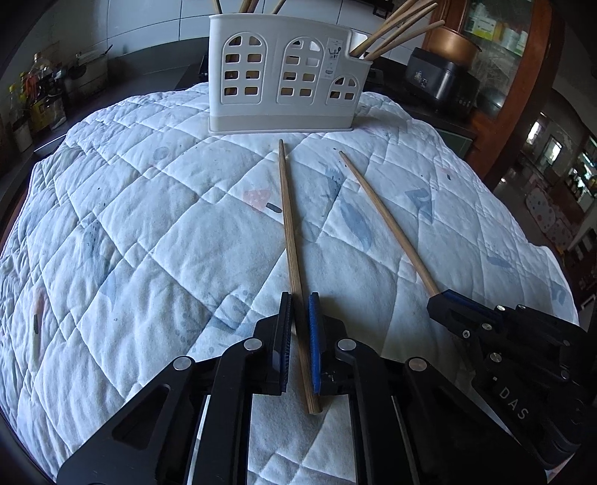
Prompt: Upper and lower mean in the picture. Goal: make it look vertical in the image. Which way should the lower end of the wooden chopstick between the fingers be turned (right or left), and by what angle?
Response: Turn it 7 degrees left.

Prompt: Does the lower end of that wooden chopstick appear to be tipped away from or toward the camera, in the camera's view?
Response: Toward the camera.

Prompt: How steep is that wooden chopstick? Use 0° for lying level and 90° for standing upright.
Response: 0 degrees.

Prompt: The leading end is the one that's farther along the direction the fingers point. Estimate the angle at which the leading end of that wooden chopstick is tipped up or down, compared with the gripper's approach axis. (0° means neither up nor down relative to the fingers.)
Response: 38 degrees up.

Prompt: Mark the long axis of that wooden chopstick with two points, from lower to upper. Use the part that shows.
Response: (312,414) and (280,139)

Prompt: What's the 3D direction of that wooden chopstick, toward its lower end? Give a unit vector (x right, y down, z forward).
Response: (0.11, 0.80, -0.59)

